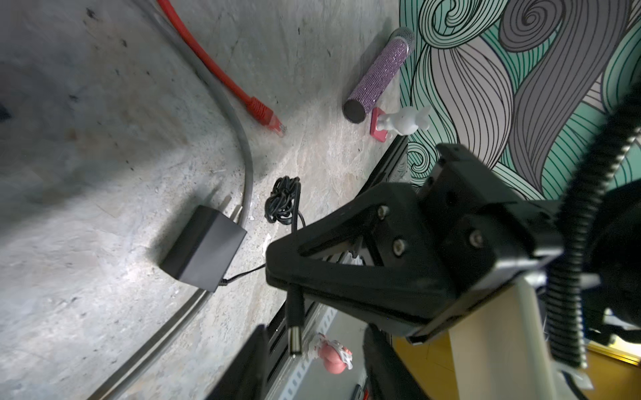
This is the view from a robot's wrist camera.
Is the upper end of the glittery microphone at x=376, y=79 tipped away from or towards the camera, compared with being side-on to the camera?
away
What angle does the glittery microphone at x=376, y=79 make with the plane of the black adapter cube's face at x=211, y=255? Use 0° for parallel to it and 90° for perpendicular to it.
2°
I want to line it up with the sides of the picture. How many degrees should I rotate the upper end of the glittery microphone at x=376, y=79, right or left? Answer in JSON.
{"turn": "left", "degrees": 33}
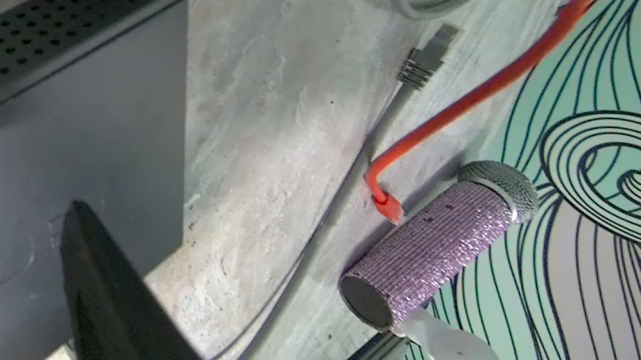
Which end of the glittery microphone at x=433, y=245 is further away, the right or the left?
the right end
